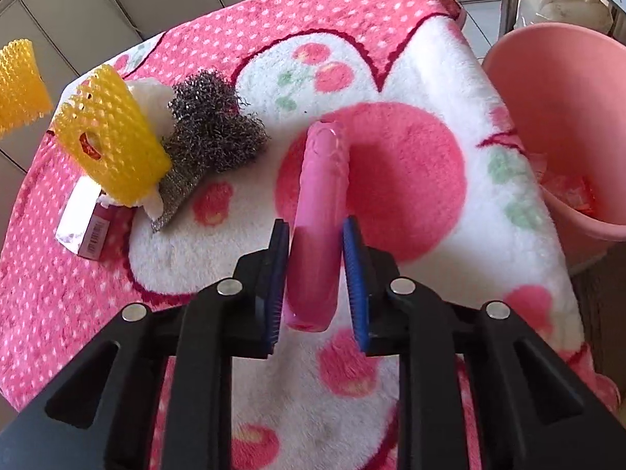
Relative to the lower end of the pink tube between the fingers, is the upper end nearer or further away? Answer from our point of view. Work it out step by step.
Ends: upper (331,121); lower (308,331)
Axis, lower to upper (right, down, forward): x=0.11, y=-0.86, z=0.49
Result: further away

